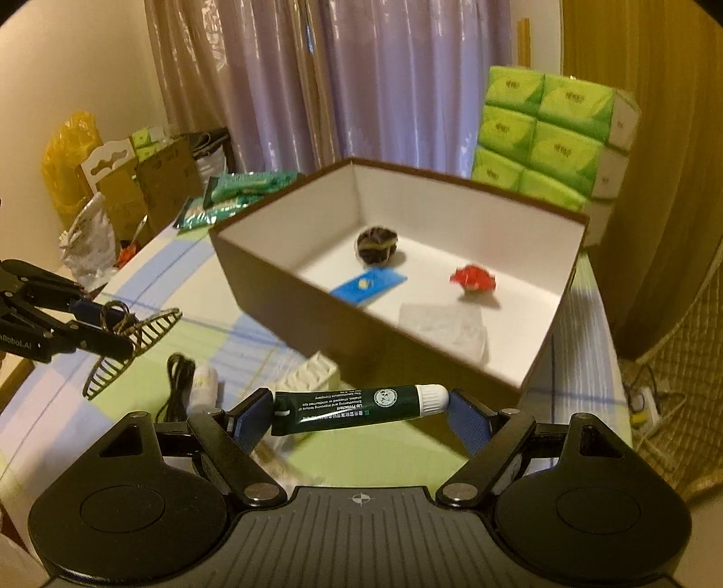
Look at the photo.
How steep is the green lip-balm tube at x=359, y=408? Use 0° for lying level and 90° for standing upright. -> 2°
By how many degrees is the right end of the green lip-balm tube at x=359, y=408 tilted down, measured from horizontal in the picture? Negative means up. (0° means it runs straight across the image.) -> -6
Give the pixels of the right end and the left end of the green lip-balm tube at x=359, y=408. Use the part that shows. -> x=448, y=396 and x=269, y=415
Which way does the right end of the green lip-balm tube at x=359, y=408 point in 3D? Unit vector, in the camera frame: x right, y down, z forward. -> x=0.99, y=-0.11, z=0.03
